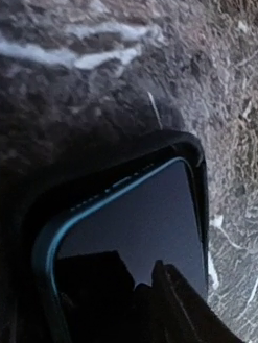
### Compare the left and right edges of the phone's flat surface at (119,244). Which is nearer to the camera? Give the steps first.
Normal (right, down, forward): (0.73, 0.11, -0.68)
Result: The left edge.

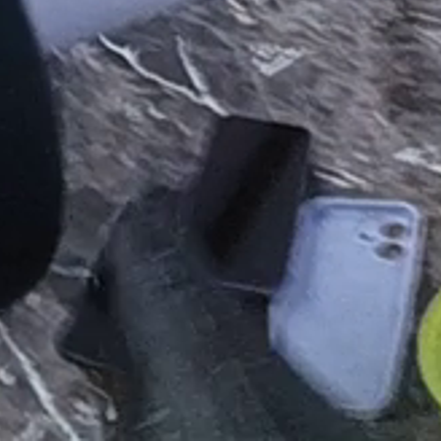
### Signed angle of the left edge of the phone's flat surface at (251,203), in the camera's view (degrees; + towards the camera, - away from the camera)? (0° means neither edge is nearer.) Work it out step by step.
Normal (right, down, forward): (0.02, -0.68, -0.73)
Result: 3

